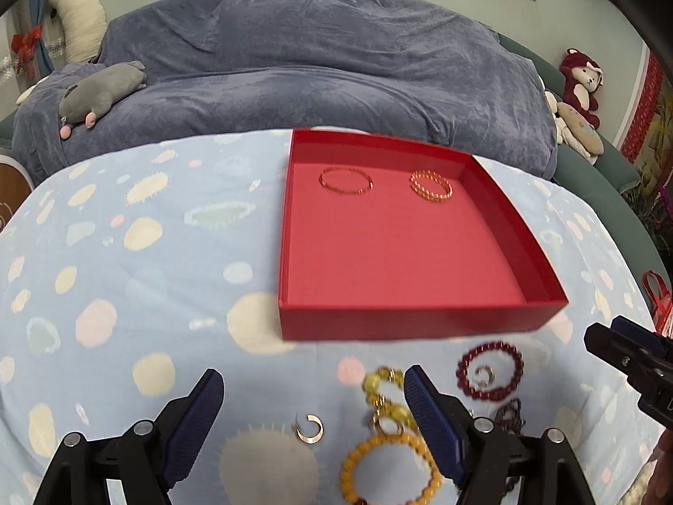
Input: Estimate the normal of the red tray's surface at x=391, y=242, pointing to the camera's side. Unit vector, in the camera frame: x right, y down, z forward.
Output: x=0.12, y=-0.67, z=-0.74
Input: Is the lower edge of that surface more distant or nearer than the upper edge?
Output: Nearer
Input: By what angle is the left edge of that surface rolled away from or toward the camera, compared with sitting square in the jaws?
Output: Toward by 2°
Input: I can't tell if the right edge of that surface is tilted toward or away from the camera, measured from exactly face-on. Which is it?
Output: Away
